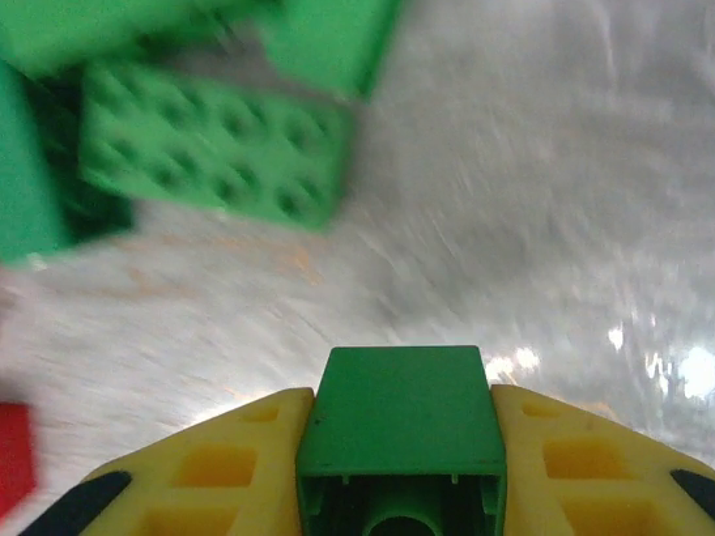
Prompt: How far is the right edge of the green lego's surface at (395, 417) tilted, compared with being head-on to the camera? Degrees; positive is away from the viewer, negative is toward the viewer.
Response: -3

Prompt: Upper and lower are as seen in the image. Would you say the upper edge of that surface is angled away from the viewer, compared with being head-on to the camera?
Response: yes

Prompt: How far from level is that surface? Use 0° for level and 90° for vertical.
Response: 85°

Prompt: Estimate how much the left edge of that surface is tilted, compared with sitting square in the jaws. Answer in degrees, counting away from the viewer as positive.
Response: 1

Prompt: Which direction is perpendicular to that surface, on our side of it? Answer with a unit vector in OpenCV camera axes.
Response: (-0.05, -0.94, -0.35)

